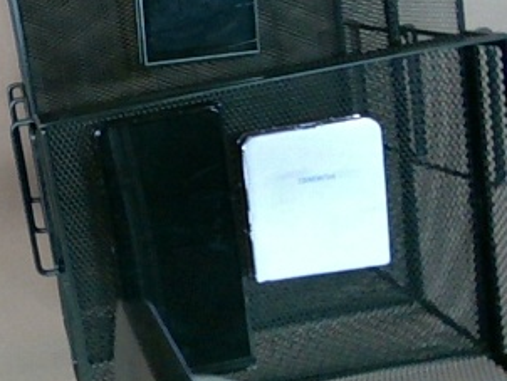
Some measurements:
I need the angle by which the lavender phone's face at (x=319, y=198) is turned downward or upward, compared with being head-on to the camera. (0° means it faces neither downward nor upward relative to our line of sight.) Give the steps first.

Normal (right, down, forward): (0.34, 0.31, -0.89)
Result: down by 20°

